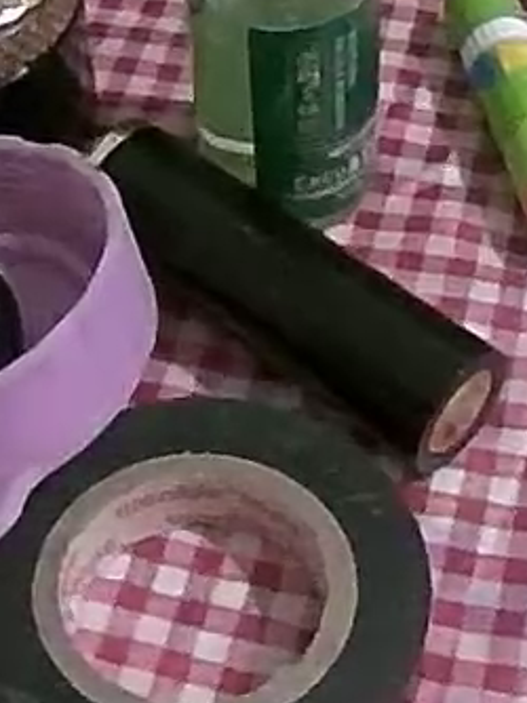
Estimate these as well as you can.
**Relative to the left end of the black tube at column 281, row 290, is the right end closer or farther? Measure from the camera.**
Closer.

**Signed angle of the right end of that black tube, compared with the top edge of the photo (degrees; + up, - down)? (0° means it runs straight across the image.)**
-39

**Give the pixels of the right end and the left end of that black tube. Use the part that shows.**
column 469, row 439 and column 94, row 139

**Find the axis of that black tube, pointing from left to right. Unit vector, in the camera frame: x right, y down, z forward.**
[0.69, 0.57, -0.44]

